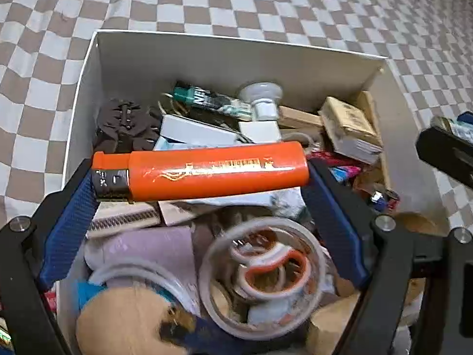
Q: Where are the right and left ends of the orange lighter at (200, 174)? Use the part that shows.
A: (307, 162) and (92, 178)
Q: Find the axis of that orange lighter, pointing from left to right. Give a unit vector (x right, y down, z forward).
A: (0.98, -0.10, 0.20)
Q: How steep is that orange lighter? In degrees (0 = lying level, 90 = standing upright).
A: 8 degrees
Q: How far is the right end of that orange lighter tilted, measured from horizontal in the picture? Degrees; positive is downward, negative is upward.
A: -4
